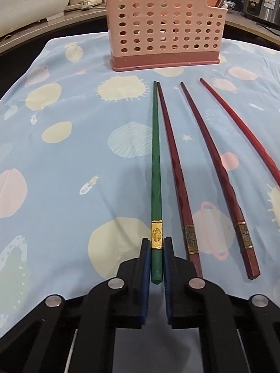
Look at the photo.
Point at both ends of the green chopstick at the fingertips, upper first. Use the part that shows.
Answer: (155, 81) and (157, 284)
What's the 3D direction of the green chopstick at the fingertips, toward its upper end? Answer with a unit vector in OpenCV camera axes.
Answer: [0.04, -0.81, 0.58]
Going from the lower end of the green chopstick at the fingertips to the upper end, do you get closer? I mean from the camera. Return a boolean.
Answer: False
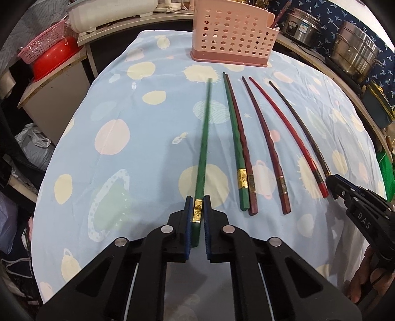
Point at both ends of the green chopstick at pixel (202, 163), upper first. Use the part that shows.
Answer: (210, 78) and (193, 247)
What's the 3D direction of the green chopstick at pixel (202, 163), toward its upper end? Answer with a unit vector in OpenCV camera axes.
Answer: [0.10, -0.85, 0.51]
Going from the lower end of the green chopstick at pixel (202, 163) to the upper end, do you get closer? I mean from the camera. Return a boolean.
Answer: False
